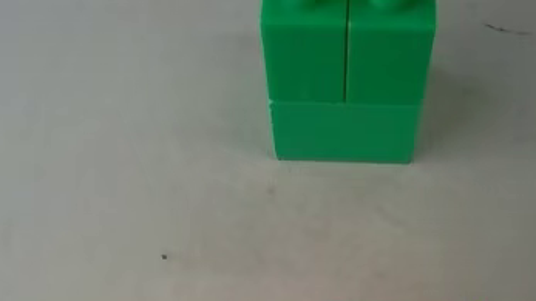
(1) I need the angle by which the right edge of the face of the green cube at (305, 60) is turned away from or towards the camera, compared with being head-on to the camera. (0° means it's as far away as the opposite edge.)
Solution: towards by 5°
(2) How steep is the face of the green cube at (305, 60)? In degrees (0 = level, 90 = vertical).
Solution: 86°
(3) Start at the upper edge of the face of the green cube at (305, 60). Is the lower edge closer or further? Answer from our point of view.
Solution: further
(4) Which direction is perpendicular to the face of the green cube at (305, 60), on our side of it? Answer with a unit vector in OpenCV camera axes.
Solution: (-0.10, 0.73, -0.67)
